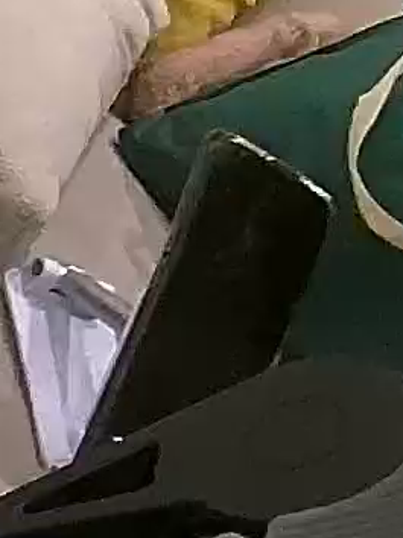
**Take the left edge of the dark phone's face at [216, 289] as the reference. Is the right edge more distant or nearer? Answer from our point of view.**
more distant

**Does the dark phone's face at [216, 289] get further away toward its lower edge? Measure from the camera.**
yep

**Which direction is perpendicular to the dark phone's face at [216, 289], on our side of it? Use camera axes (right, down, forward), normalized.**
x=0.52, y=0.29, z=-0.80

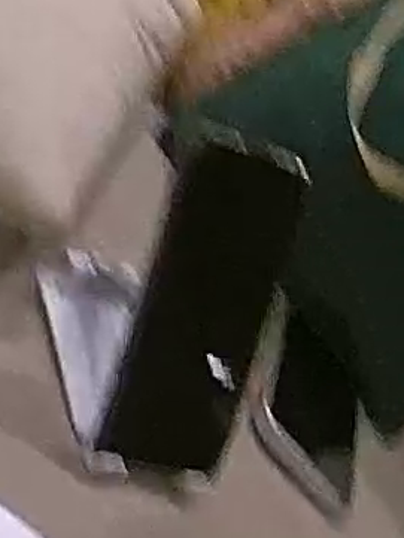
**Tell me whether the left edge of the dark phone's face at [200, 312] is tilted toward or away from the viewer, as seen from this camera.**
toward the viewer

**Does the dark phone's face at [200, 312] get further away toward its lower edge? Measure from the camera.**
yep

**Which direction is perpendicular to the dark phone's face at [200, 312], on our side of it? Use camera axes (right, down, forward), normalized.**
x=0.47, y=0.26, z=-0.85

